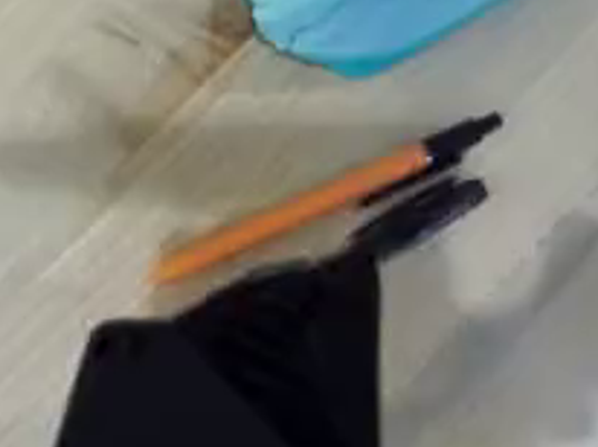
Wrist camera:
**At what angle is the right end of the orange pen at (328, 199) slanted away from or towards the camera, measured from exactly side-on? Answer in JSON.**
{"direction": "away", "degrees": 4}

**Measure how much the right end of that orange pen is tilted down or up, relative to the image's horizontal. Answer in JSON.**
{"direction": "up", "degrees": 23}

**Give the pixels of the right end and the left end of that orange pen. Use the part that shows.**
(504, 125) and (150, 274)

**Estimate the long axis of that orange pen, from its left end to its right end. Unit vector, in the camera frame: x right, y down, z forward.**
[0.92, -0.39, 0.03]

